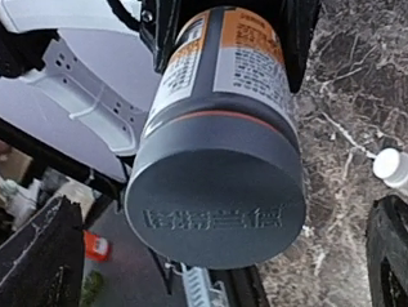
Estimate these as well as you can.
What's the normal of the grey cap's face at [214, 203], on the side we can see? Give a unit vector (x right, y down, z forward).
(-0.08, 0.60, -0.80)
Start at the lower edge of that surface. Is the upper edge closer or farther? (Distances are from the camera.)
closer
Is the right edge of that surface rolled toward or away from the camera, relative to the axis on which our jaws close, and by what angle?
2° toward the camera
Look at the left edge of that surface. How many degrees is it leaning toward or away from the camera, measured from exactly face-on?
5° away from the camera
